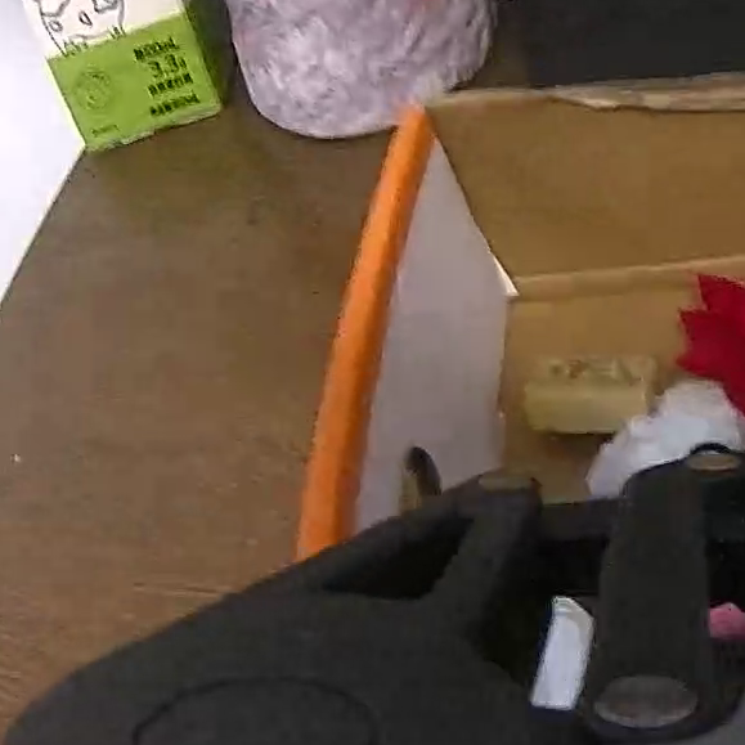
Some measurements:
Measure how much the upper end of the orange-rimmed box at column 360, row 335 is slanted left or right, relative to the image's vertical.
Right by 12 deg

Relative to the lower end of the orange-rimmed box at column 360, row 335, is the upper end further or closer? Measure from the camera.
Further

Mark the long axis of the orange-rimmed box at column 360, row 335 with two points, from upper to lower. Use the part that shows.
column 420, row 108 and column 321, row 566

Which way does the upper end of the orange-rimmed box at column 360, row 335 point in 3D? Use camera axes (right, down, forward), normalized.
[0.18, -0.80, 0.58]

